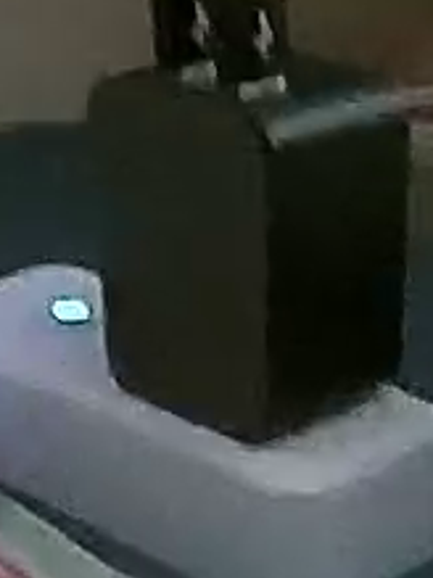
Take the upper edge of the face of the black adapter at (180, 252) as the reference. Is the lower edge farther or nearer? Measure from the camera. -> Farther
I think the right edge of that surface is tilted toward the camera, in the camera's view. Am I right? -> Yes
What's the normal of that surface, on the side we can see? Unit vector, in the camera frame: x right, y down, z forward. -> [-0.64, 0.30, -0.70]
